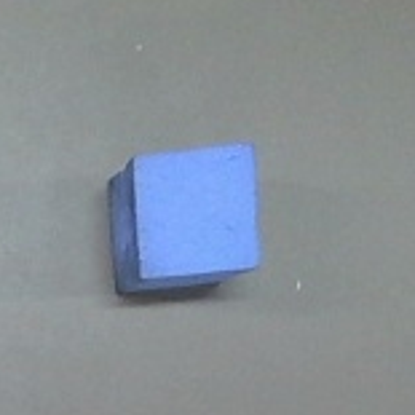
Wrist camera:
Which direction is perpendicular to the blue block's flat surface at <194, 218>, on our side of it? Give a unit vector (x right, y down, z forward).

[0.21, -0.12, -0.97]

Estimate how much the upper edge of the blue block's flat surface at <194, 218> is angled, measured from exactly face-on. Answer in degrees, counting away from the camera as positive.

6

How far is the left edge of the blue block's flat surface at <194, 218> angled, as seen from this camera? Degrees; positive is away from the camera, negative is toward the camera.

-12

